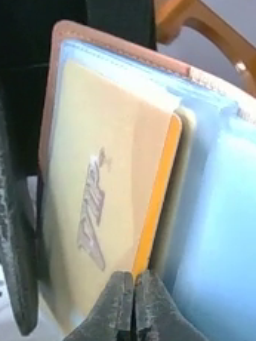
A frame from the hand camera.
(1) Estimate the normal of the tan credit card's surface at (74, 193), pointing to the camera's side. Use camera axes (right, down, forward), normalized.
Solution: (-0.86, 0.06, -0.50)
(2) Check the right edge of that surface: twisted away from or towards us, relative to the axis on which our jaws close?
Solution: towards
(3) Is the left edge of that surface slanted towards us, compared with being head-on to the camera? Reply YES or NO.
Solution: NO
